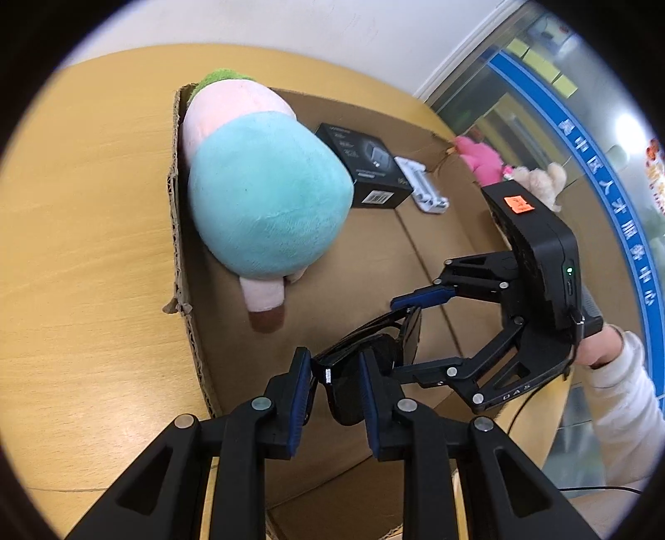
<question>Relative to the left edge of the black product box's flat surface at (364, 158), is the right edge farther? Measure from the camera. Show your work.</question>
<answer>Normal (right, down, forward): [0.48, -0.42, -0.77]
Result: yes</answer>
